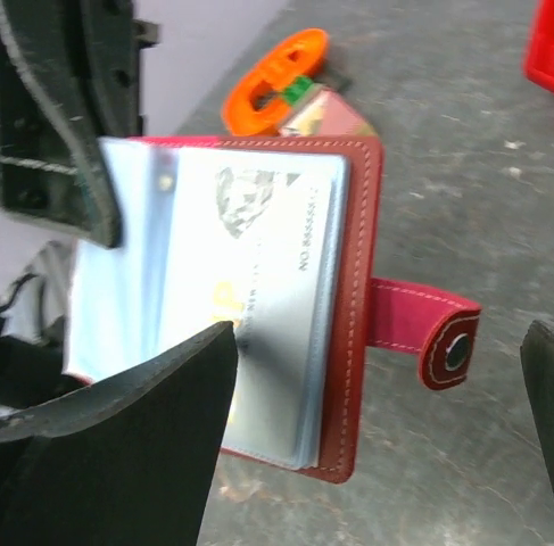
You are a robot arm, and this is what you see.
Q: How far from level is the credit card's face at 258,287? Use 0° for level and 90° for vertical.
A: 28 degrees
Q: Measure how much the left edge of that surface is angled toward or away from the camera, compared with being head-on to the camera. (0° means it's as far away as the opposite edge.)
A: 37 degrees away from the camera
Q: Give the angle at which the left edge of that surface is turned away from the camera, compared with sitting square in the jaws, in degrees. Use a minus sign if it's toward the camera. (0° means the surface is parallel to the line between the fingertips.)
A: 23
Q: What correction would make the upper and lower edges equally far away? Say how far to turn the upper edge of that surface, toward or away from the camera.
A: turn it 2 degrees toward the camera
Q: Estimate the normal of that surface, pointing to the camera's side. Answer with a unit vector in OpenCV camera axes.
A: (-0.58, -0.05, -0.82)
